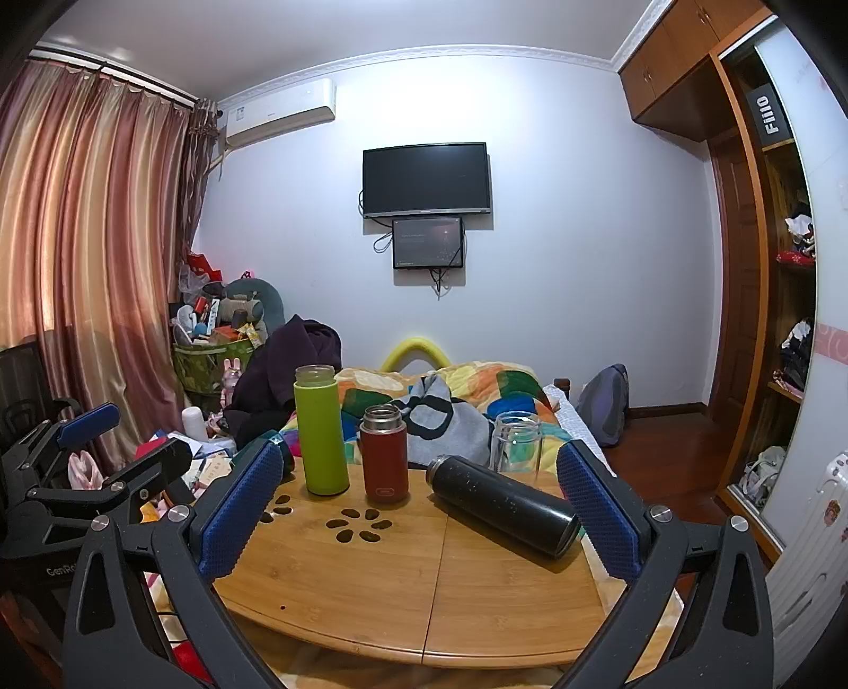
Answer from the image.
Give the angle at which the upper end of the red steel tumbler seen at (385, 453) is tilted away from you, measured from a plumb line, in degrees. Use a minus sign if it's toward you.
7
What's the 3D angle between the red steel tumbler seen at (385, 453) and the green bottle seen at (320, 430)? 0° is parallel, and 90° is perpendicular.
4 deg
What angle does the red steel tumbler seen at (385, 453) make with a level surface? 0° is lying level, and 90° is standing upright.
83 deg
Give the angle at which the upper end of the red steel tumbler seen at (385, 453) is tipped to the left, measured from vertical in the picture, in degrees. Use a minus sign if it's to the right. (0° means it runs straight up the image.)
2
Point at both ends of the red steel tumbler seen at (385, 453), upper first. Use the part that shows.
(383, 404) and (387, 502)
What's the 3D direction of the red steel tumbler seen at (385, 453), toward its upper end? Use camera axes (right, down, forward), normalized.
(-0.01, -1.00, -0.03)
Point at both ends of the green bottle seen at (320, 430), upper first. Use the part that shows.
(314, 364) and (329, 495)
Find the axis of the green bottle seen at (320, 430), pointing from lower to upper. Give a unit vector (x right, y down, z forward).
(-0.02, -0.99, -0.10)
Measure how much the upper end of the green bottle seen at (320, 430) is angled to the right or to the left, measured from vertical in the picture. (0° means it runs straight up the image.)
6 deg left
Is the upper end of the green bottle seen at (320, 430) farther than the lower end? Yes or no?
No
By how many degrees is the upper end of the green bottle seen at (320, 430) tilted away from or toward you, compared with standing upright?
3 deg away
